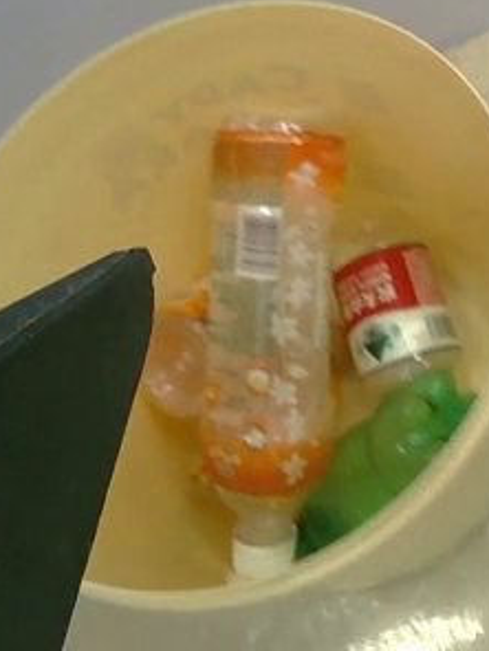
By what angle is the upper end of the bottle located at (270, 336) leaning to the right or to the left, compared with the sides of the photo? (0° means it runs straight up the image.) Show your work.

Ends: upper (276, 120); lower (264, 577)
Result: 1 degree right

